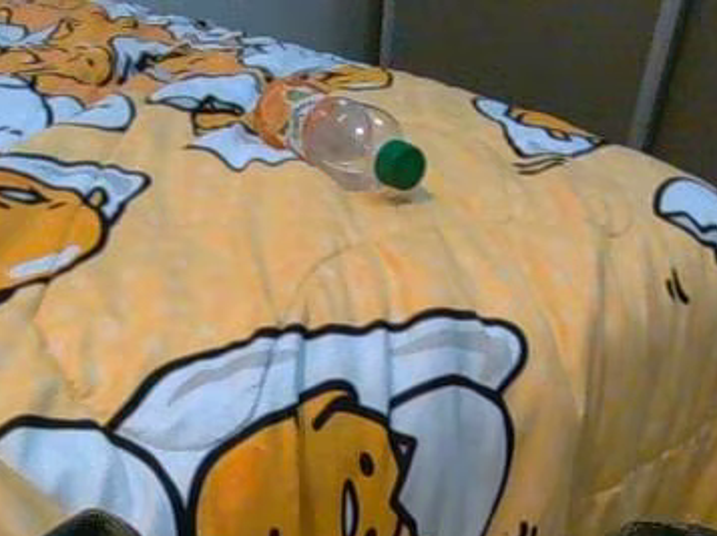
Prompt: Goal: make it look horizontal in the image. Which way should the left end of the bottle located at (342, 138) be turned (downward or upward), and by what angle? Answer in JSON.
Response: {"turn": "down", "degrees": 25}

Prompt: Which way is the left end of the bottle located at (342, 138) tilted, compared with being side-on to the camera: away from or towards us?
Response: away

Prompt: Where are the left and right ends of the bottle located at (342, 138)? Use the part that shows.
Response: (259, 99) and (422, 176)

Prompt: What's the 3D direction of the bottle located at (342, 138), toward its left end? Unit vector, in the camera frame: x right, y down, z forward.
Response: [-0.60, -0.37, 0.71]

